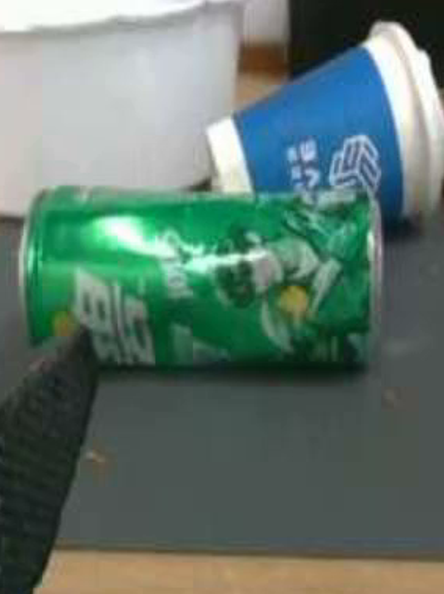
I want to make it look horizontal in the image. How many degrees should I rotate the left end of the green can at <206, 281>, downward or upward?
turn it down by 3 degrees

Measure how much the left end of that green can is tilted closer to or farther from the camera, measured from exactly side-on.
farther by 9 degrees

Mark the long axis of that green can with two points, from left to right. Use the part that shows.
<18, 272> and <380, 288>

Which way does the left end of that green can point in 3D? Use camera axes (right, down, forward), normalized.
(-0.99, -0.04, 0.14)

